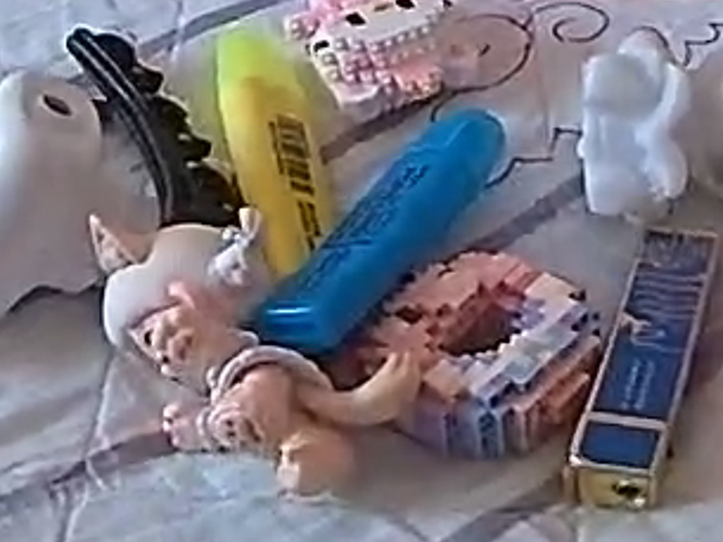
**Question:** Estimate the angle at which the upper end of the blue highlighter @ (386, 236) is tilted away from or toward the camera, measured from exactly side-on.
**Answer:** 46 degrees away

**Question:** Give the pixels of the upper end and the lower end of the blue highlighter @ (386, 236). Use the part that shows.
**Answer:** (491, 112) and (278, 357)

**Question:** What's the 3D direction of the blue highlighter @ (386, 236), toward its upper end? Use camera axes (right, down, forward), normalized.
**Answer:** (0.46, -0.56, 0.69)

